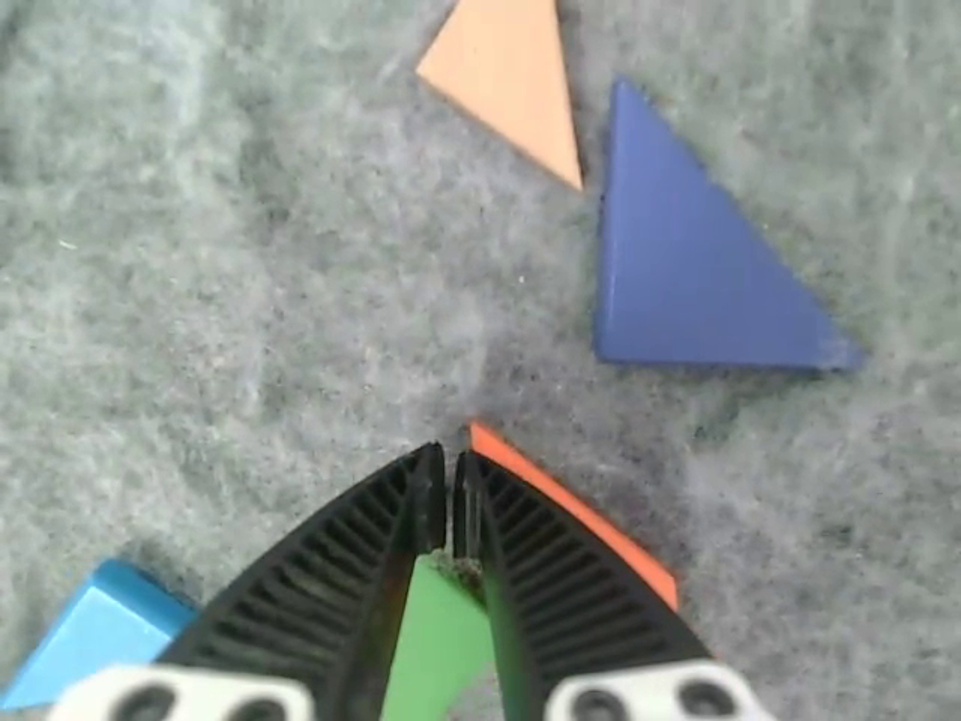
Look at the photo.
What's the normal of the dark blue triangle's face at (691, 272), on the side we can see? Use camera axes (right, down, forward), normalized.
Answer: [0.01, 0.17, -0.99]
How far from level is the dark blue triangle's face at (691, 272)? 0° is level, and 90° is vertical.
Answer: 2°
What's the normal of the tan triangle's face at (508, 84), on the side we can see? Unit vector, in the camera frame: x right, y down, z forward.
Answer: [-0.08, 0.17, -0.98]
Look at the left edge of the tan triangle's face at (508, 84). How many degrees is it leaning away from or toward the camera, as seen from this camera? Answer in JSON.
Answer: {"direction": "away", "degrees": 3}
